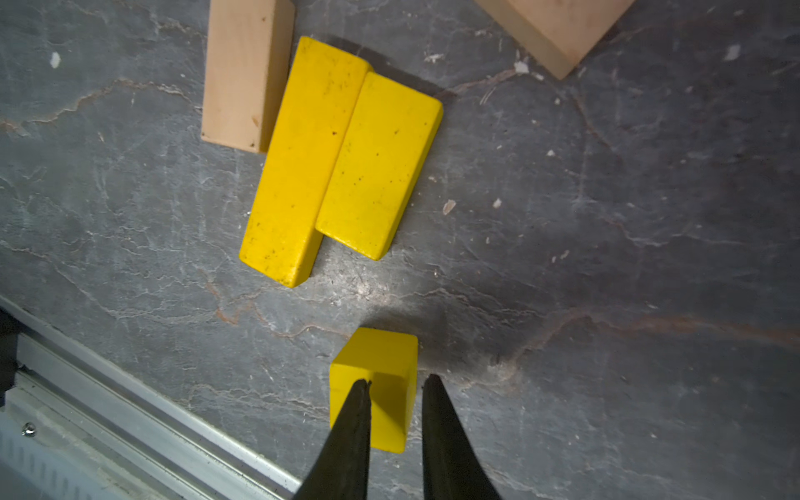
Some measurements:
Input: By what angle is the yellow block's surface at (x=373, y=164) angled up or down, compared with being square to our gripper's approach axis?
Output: Up by 18 degrees
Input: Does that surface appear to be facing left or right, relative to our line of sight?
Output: Left
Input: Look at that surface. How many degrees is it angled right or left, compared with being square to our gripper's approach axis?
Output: Left by 13 degrees
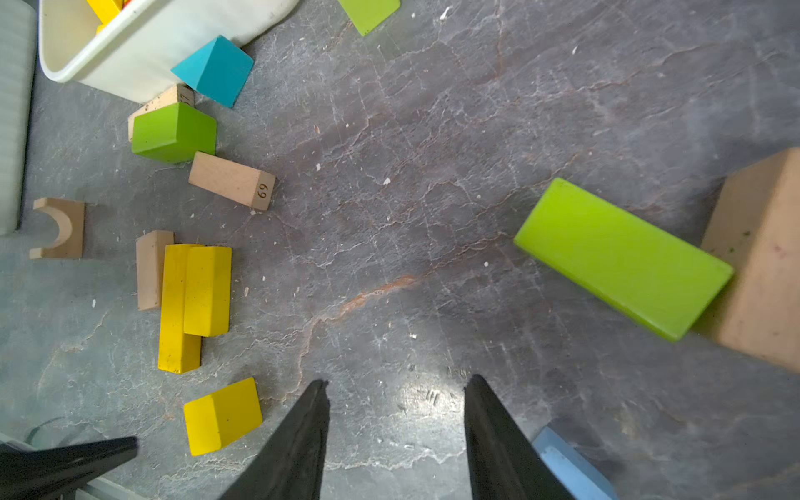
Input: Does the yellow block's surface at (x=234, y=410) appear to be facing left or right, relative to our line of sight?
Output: Right
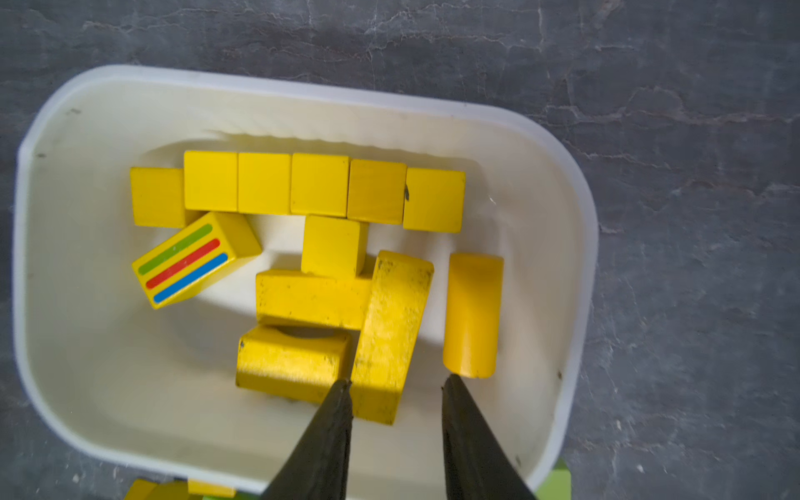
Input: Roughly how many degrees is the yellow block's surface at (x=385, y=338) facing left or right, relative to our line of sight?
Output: Left by 4 degrees
